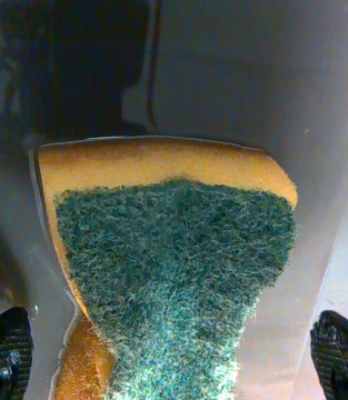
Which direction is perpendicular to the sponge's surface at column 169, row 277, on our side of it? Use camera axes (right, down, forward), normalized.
x=0.20, y=0.33, z=-0.92
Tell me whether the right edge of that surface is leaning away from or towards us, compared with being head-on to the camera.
Away from us.
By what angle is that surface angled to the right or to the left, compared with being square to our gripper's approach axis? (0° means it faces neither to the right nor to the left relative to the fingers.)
12 deg to the right.
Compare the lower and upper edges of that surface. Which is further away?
The lower edge.
